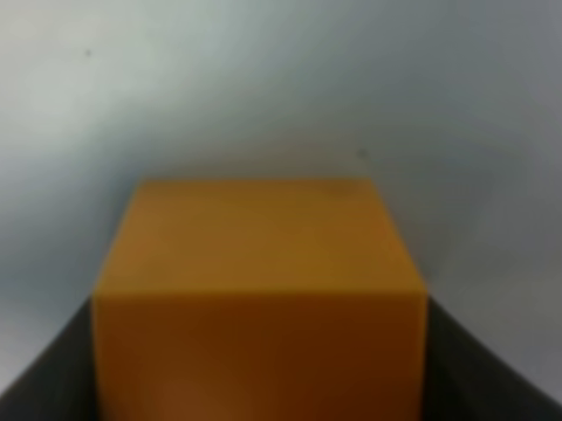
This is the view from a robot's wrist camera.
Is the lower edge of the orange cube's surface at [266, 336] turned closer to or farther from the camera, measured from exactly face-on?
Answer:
Farther from the camera
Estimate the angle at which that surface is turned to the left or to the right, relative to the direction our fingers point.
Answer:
To the left by 1 degree
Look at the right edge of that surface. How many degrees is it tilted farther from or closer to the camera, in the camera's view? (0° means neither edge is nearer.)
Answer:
Farther from the camera by 4 degrees
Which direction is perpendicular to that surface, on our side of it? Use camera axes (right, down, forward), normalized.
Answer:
x=0.09, y=0.30, z=-0.95
